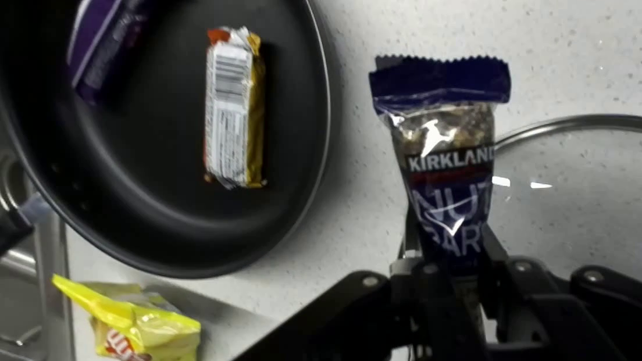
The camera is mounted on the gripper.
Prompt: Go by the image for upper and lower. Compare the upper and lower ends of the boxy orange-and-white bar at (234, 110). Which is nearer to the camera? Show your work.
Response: Ends: upper (236, 25); lower (233, 188)
Axis, lower to upper (right, down, forward): [0.09, -0.95, -0.30]
Result: Upper.

